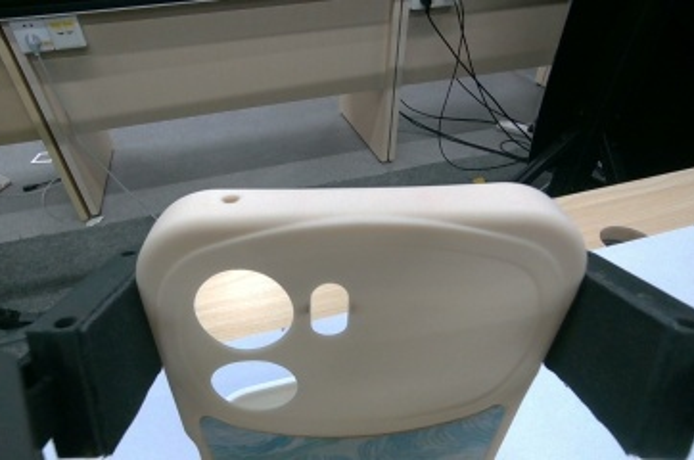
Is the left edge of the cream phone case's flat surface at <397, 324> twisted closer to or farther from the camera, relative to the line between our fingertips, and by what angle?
1° closer.
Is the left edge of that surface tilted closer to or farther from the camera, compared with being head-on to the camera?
Closer.
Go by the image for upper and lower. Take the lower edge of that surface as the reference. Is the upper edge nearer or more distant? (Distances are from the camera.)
Nearer.
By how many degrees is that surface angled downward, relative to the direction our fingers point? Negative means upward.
8
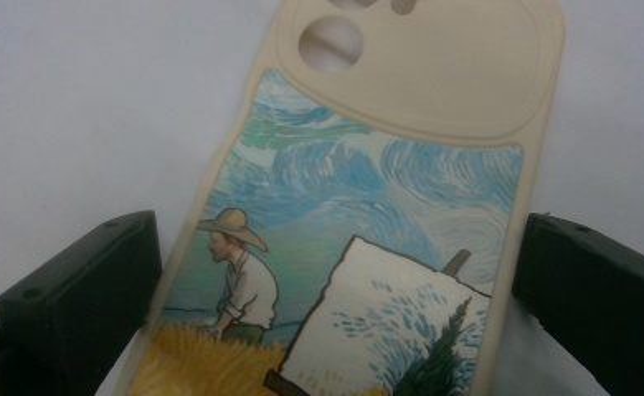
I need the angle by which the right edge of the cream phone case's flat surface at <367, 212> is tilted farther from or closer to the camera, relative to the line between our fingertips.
2° closer.
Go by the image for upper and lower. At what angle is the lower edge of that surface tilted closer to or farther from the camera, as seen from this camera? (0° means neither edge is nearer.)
12° closer.
